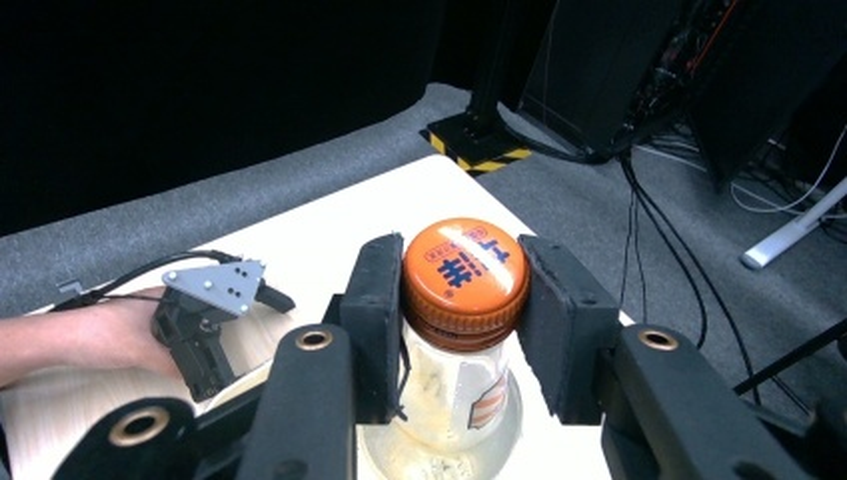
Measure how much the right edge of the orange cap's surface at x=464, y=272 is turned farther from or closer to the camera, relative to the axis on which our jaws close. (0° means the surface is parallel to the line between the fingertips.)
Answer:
1 degree farther from the camera
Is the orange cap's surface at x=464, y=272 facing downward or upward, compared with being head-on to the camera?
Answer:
Upward
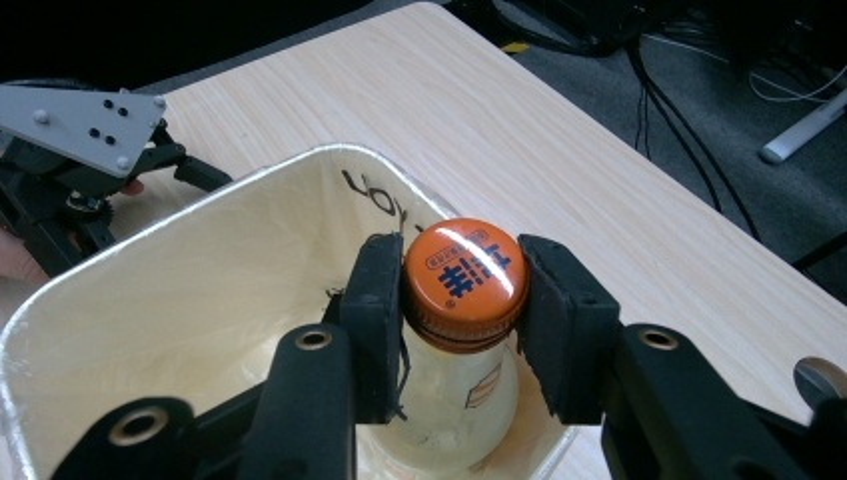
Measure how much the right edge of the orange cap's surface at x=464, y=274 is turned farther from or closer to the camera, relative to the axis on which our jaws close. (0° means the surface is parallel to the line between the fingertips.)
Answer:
1 degree farther from the camera
